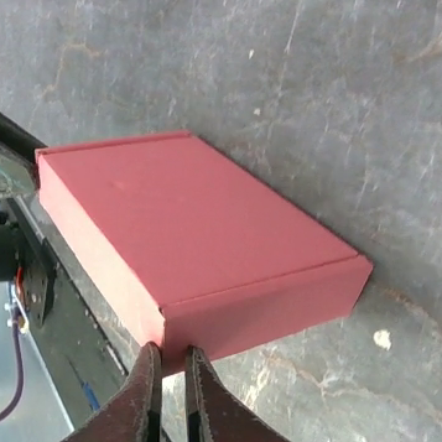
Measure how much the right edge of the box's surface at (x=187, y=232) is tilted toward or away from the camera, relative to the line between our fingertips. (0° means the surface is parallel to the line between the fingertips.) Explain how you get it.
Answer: Normal (right, down, forward): x=0.12, y=-0.87, z=-0.49
Line between the fingertips: x=1.00, y=0.00, z=0.09
Result: 4 degrees away.
